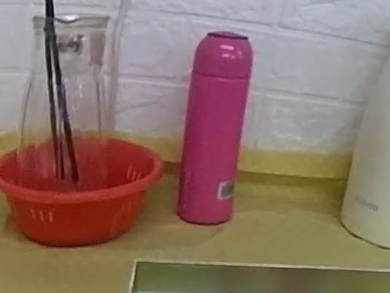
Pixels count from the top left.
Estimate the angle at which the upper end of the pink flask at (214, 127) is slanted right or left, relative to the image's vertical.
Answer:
6° right
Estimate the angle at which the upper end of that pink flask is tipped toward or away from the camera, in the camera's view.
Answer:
12° toward
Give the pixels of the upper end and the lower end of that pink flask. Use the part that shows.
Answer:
(227, 32) and (205, 224)
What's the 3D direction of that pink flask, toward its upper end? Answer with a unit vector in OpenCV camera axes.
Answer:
x=0.07, y=-0.97, z=-0.24
